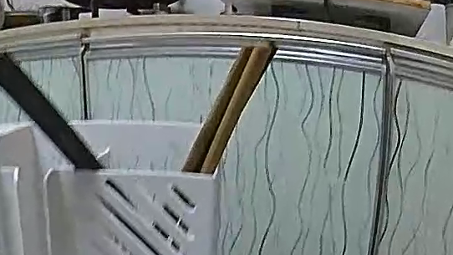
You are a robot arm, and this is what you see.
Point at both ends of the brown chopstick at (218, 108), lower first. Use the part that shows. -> (187, 173) and (249, 44)
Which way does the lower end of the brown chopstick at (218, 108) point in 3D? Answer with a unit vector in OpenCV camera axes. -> [-0.39, 0.76, 0.52]
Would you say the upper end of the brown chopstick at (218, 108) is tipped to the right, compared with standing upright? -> Yes.
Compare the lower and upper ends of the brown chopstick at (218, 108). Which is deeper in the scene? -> Lower.
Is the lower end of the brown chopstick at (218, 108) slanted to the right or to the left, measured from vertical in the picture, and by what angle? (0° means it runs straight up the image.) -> 25 degrees left.
